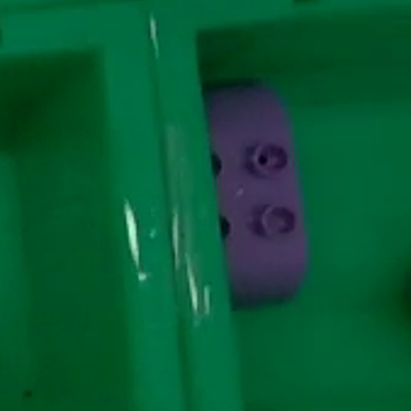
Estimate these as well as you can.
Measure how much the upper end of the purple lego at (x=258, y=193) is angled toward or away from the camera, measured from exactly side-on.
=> toward by 2°
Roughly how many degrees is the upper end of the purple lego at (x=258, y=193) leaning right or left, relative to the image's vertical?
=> left by 8°
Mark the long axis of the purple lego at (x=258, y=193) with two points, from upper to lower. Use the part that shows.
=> (x=242, y=83) and (x=274, y=305)
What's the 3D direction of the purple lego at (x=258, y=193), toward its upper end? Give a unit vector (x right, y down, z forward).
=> x=-0.13, y=-0.99, z=-0.04
